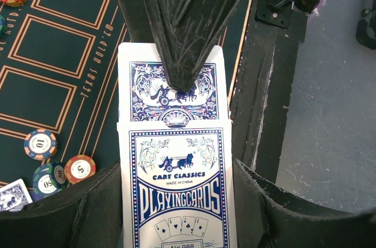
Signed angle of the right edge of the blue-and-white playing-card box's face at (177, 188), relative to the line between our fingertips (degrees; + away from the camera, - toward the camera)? 8
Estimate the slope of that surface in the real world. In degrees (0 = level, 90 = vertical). 4 degrees.
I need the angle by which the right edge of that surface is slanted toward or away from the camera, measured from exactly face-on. 6 degrees away from the camera.
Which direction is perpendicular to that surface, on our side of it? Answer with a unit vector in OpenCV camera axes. x=0.14, y=-0.12, z=-0.98
